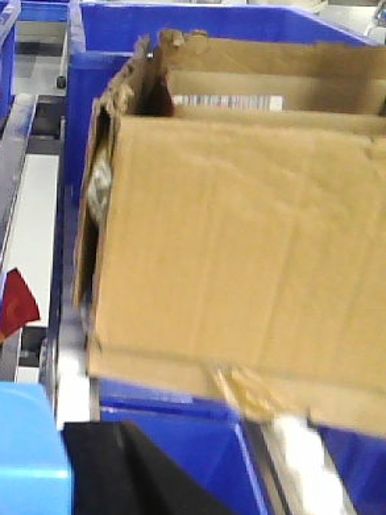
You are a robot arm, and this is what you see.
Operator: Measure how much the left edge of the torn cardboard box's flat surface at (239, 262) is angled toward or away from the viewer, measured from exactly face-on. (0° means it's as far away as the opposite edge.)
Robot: 6° toward the viewer.
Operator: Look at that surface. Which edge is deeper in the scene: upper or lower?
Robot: The lower edge.
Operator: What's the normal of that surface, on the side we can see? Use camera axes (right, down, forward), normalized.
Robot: (0.04, 0.41, -0.91)
